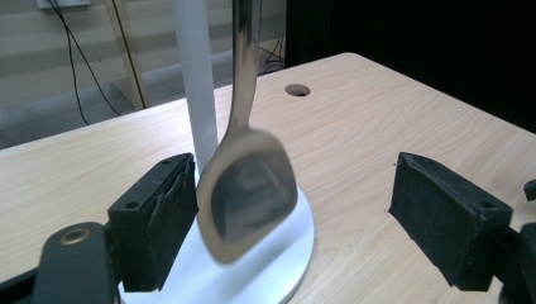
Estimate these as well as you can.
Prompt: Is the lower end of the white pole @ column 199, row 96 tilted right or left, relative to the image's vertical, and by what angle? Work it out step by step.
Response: Ends: lower column 208, row 181; upper column 190, row 0
Result: Right by 6°

